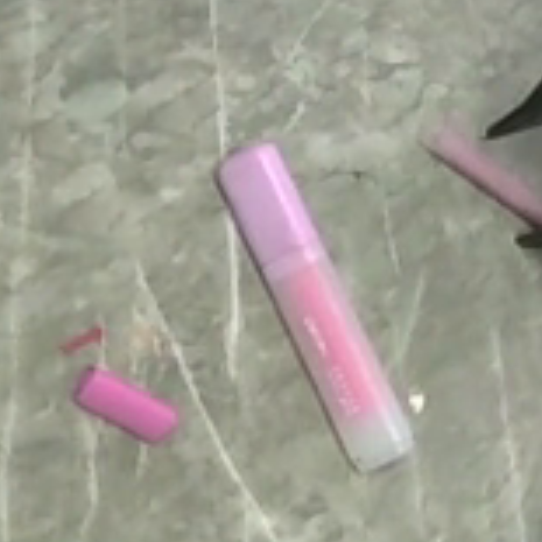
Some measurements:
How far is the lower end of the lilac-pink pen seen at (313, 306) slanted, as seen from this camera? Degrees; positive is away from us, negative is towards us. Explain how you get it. Ends: lower (390, 465); upper (239, 150)
Axis, upper to lower (right, down, forward): (0.43, 0.90, -0.07)
Result: -2
